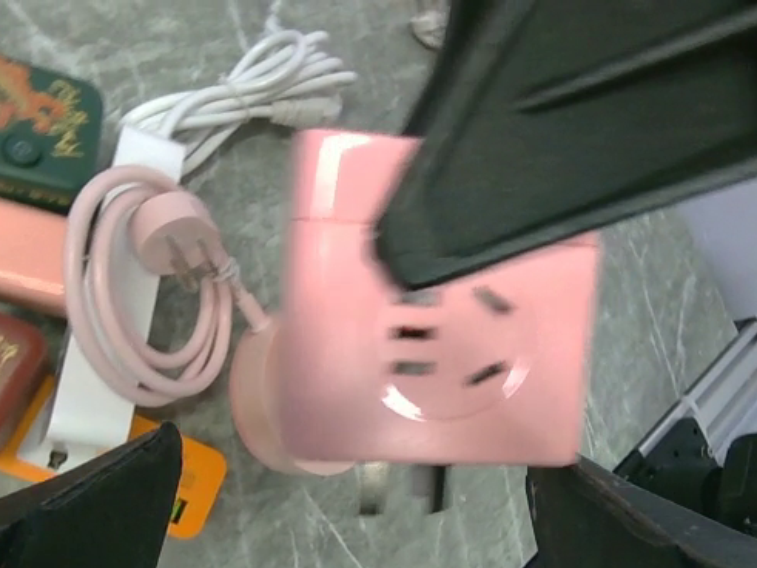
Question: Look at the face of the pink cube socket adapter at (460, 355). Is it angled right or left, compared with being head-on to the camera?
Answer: right

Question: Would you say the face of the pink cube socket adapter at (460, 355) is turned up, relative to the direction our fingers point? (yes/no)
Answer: yes

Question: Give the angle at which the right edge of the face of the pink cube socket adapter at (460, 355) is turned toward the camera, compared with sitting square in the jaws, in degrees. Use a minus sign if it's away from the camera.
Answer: -7

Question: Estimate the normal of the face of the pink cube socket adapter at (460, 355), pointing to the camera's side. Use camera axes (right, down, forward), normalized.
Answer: [0.12, 0.05, -0.99]

